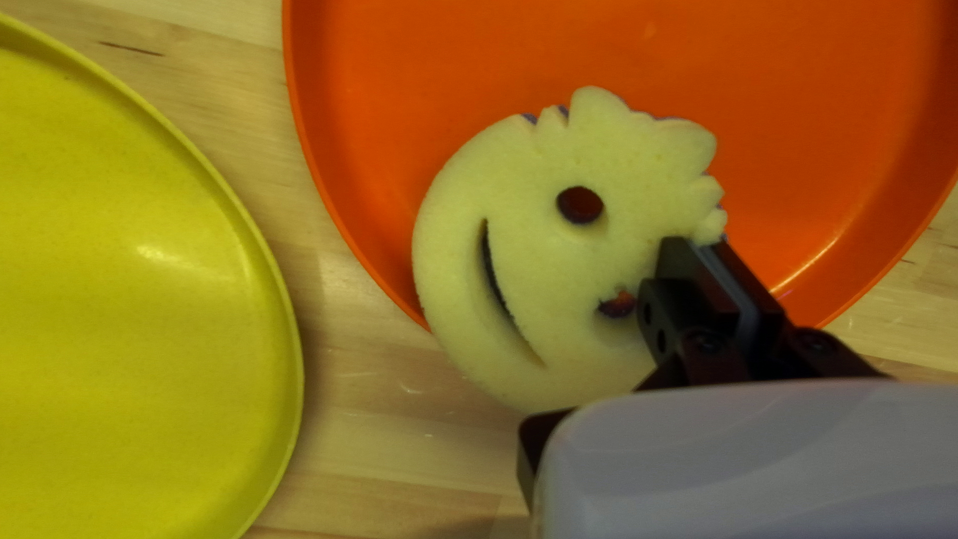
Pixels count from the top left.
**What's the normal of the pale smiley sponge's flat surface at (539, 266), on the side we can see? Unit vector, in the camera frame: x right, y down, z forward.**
(-0.28, 0.32, -0.90)

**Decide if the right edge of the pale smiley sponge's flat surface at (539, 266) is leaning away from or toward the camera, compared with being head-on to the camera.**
toward the camera

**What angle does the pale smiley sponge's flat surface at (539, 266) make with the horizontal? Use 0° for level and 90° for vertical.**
22°

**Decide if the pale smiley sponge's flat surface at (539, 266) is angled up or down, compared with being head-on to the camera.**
down

